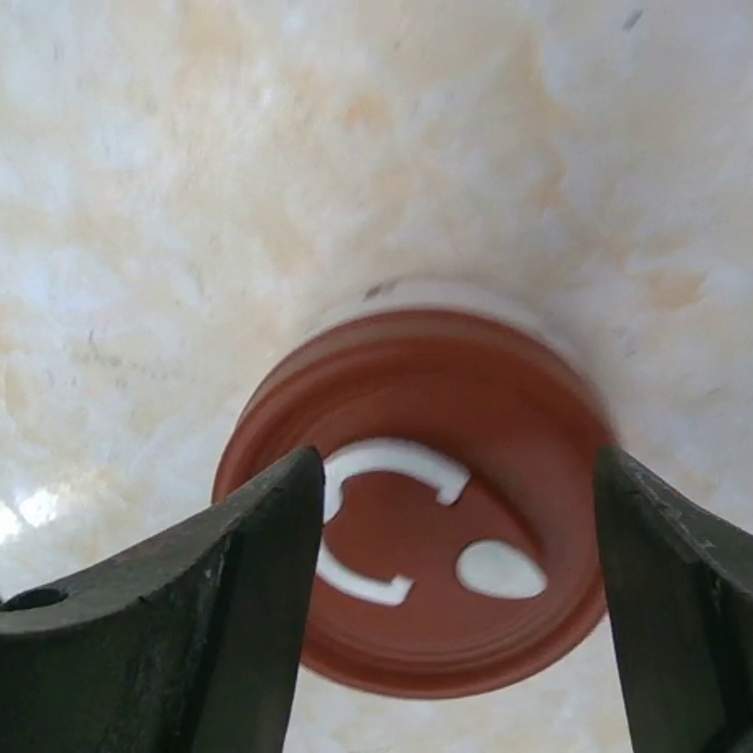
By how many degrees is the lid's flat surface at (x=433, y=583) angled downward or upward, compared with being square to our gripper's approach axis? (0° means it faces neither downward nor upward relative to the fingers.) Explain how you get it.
Normal (right, down, forward): x=-0.09, y=0.35, z=-0.93
Fingers: x=0.09, y=-0.78, z=0.62
Result: 30 deg upward

